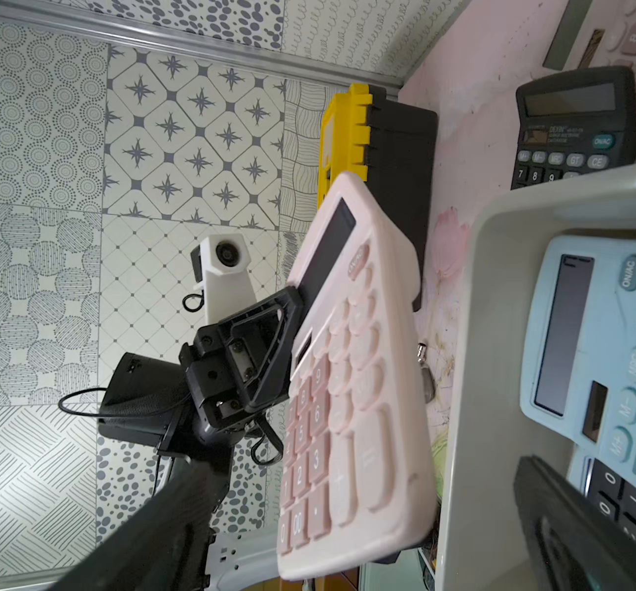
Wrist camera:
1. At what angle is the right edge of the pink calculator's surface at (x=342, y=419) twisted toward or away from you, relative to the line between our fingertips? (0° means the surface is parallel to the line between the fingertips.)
Toward by 62°
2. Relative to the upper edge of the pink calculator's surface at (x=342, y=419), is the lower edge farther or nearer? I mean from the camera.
Nearer
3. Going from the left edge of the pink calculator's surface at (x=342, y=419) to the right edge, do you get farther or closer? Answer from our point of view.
Closer
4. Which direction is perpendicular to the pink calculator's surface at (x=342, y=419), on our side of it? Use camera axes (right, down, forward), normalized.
x=-0.93, y=-0.25, z=-0.27
